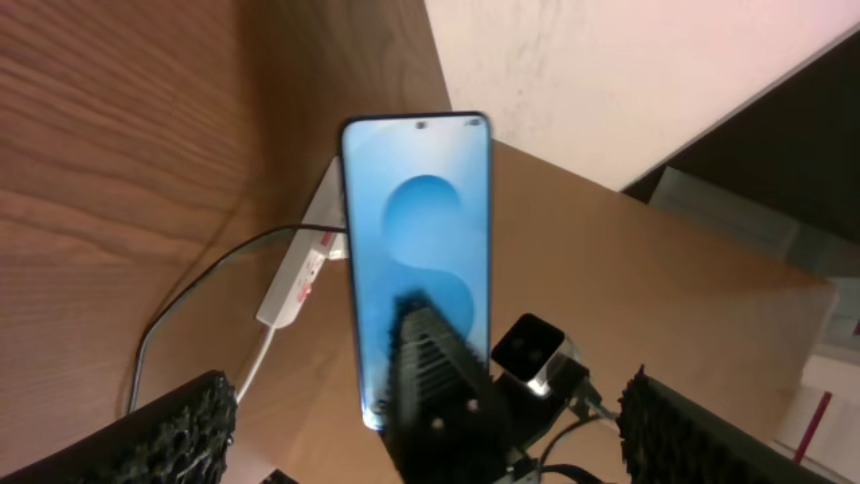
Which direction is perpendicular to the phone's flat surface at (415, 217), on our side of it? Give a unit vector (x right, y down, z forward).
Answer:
x=0.42, y=0.21, z=-0.88
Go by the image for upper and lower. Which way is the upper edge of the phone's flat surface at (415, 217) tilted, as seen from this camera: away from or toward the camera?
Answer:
Toward the camera.
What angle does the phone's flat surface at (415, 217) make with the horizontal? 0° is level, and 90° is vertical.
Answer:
53 degrees.
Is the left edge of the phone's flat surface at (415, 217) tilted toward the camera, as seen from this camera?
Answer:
Yes.
